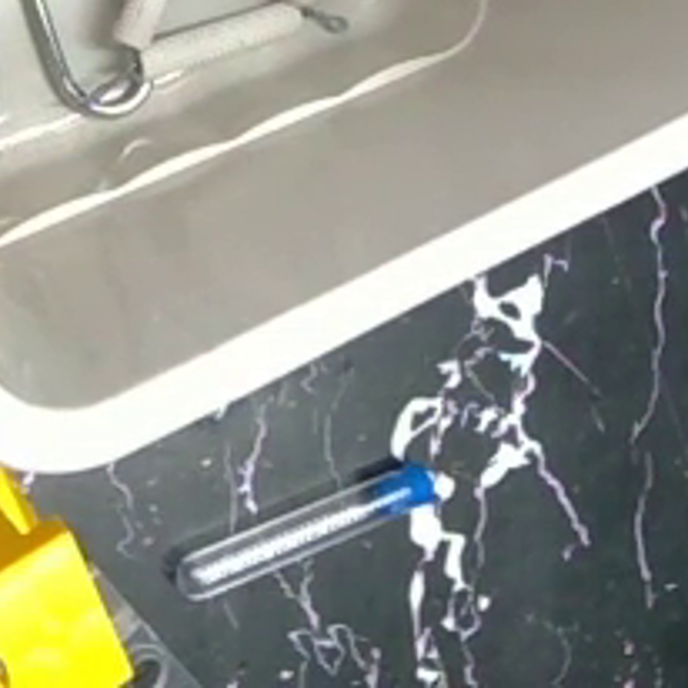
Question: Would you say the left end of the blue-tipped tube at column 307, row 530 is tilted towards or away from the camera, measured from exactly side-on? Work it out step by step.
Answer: Ends: left column 176, row 584; right column 435, row 477
Axis, right to left (right, down, forward): (-0.88, 0.31, -0.35)
Result: towards

